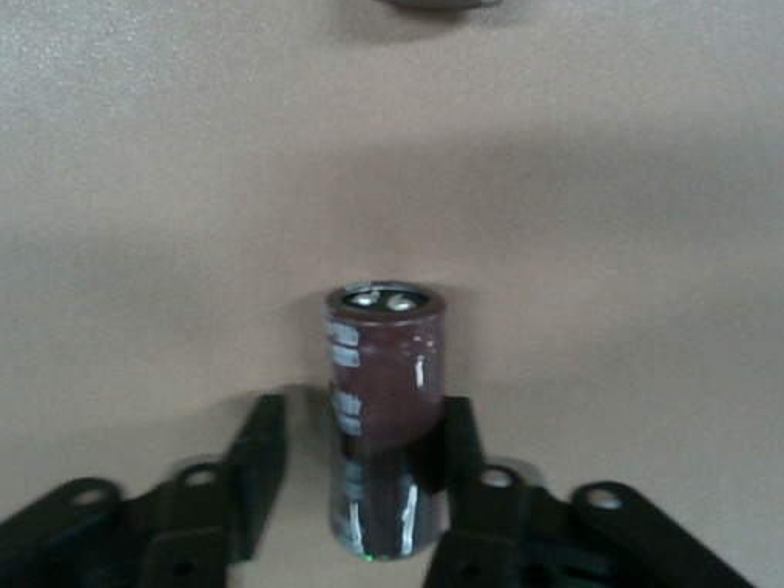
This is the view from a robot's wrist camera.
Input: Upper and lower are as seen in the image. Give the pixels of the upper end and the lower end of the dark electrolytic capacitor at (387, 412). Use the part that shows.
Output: (392, 281) and (382, 559)
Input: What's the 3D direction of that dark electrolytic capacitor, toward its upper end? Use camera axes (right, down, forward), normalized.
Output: [0.03, -0.96, -0.29]
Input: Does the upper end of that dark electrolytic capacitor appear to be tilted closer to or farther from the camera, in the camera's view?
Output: Closer to the camera
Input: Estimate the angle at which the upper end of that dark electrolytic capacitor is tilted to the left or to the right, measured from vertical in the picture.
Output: 2 degrees to the right
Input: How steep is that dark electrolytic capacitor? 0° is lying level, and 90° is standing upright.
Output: 1 degree
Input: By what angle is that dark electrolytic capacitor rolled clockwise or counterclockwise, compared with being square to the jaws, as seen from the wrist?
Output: 3 degrees clockwise
